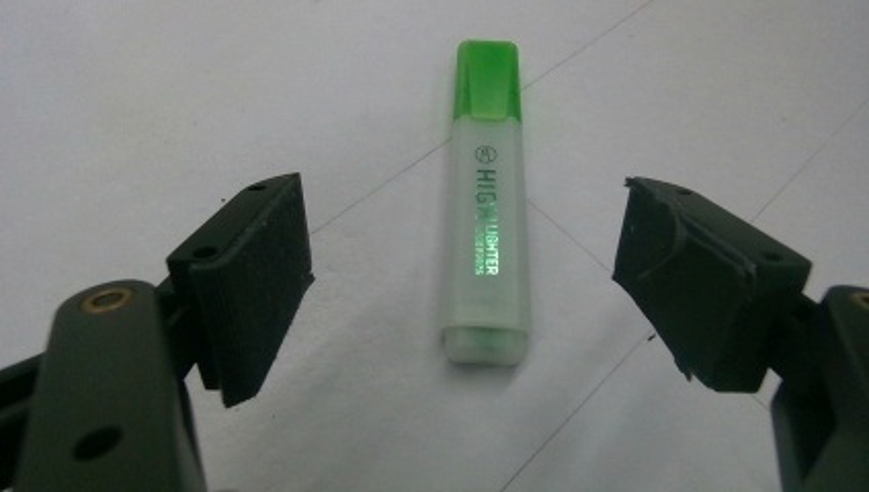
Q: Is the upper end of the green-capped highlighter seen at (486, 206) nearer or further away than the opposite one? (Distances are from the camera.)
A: further away
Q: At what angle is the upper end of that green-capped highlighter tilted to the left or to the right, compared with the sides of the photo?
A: 1° to the right
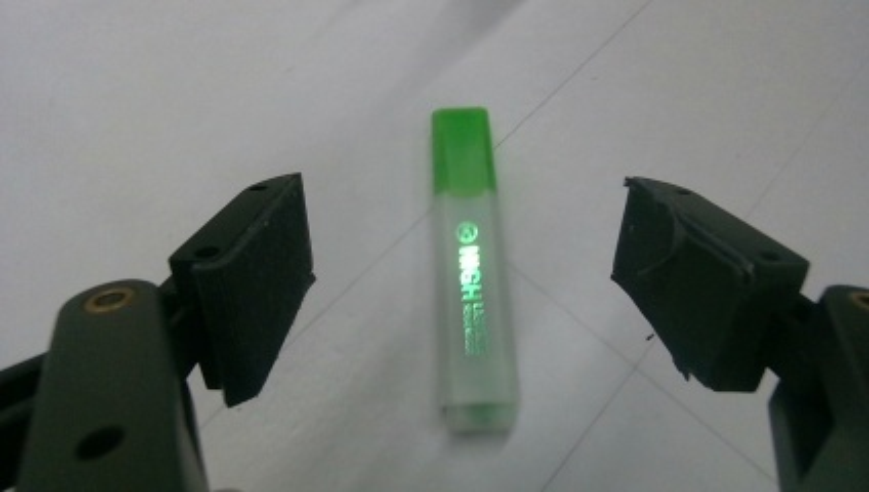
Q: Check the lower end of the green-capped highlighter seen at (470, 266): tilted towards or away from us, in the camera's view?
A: towards us
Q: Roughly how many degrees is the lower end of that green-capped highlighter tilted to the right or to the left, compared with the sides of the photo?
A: 5° to the right
